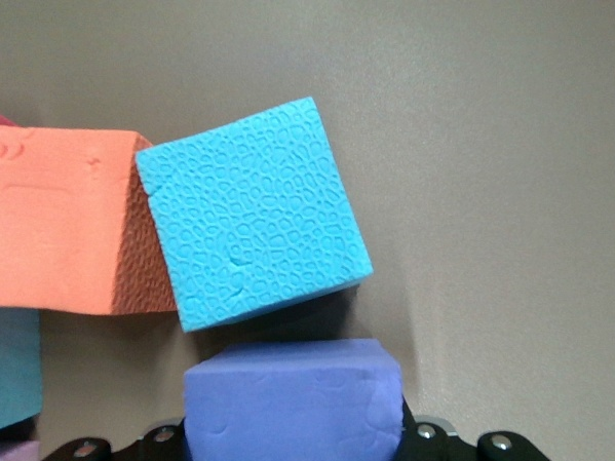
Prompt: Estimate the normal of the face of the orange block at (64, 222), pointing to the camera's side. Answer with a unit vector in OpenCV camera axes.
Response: x=-0.06, y=-0.15, z=-0.99

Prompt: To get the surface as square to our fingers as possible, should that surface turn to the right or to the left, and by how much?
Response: 0 deg

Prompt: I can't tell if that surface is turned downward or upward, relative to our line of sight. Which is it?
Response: upward

